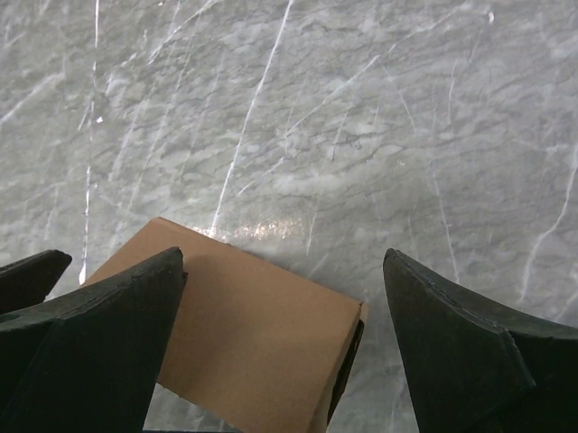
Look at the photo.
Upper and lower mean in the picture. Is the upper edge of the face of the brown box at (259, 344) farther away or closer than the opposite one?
farther away

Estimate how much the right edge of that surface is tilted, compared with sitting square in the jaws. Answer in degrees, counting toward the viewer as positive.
-1

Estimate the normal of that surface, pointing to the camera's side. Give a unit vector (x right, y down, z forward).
[-0.01, -0.49, -0.87]

